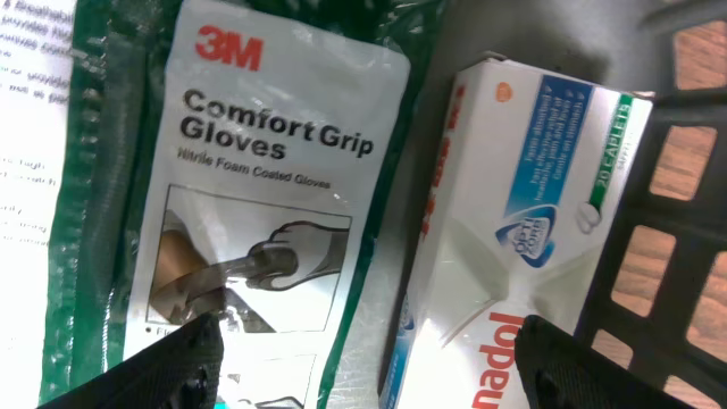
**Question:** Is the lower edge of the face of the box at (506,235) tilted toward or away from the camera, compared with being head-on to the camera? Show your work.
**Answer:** Normal (right, down, forward): (0.08, 0.25, -0.97)
Result: away

